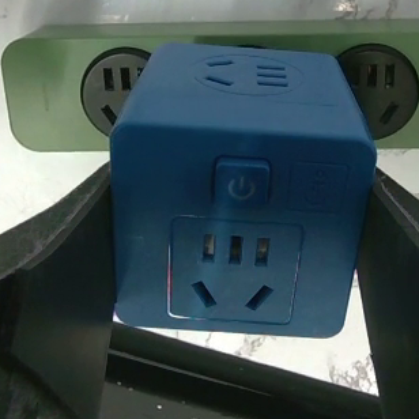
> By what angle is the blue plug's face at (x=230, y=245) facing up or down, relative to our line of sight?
Down by 35°
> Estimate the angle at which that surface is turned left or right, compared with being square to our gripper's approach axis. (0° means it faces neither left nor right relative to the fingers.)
Left by 1°
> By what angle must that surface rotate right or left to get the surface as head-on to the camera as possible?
Turn it right by 2°
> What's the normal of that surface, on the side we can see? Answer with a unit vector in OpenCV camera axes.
[-0.07, 0.52, -0.85]
